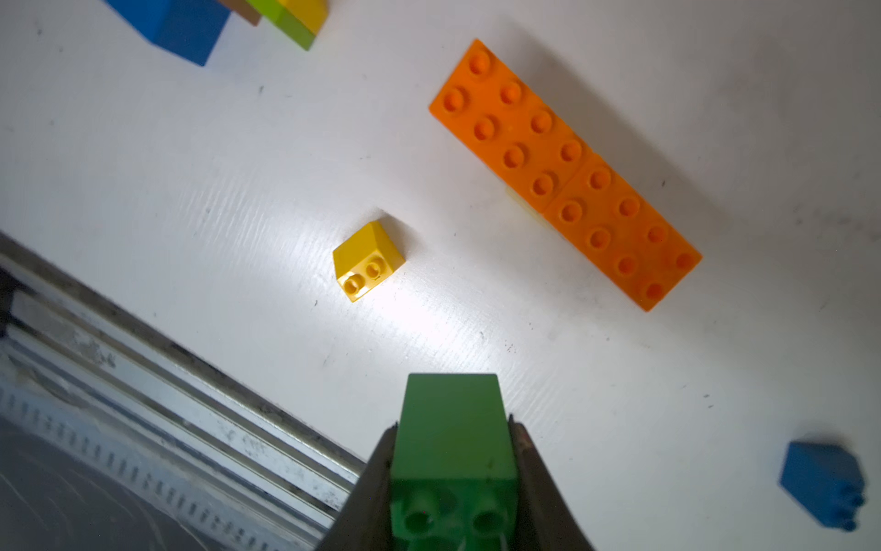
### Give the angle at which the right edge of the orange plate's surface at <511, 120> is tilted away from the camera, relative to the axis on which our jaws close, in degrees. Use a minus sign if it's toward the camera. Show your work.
Normal (right, down, forward): (-0.13, 0.24, -0.96)
Line between the fingertips: (1.00, 0.01, -0.02)
Result: -6

